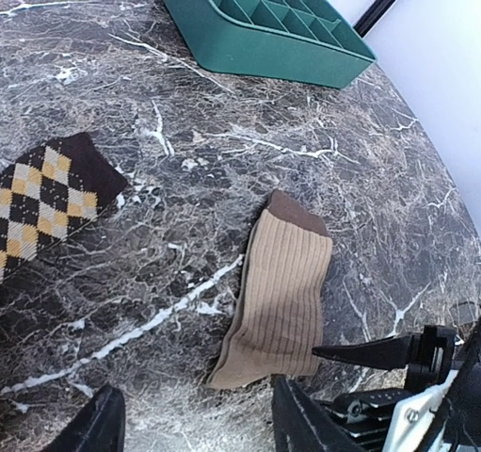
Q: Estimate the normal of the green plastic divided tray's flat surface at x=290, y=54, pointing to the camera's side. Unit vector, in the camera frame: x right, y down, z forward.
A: [0.31, 0.94, -0.17]
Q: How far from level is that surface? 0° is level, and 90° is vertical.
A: 84°.
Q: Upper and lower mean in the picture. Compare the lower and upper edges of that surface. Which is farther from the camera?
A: The lower edge.
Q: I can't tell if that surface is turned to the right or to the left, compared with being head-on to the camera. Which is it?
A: To the right.
